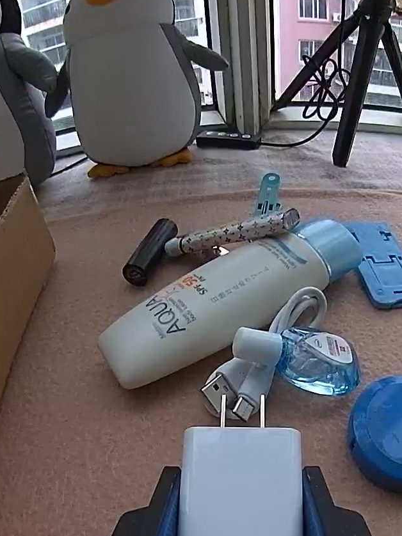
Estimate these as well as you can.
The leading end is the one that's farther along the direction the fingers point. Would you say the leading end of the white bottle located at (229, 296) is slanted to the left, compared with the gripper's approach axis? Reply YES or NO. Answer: NO
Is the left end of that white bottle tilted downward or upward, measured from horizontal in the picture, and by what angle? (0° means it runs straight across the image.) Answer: 29° down.
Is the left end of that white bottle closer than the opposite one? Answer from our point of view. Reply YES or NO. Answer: YES
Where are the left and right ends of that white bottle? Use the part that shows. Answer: (110, 367) and (352, 231)
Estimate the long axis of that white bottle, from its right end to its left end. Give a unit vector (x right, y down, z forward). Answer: [-0.84, 0.45, -0.30]
